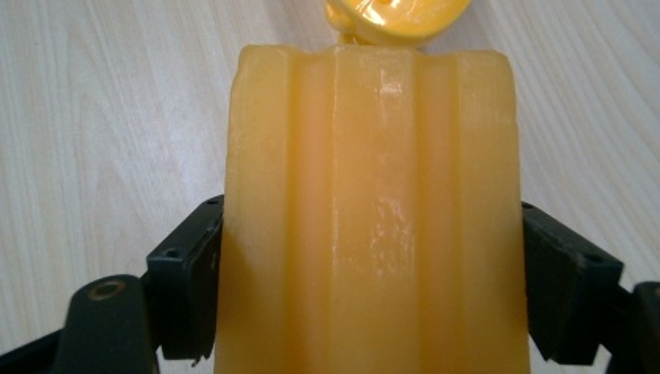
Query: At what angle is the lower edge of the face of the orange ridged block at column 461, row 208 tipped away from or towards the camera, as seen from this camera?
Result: towards by 3 degrees
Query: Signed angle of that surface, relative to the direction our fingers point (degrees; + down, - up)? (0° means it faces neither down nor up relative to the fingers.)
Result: -24
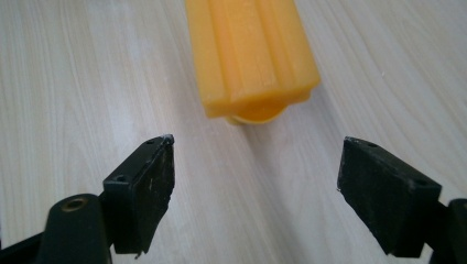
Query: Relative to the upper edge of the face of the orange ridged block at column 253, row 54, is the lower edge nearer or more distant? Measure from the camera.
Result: nearer
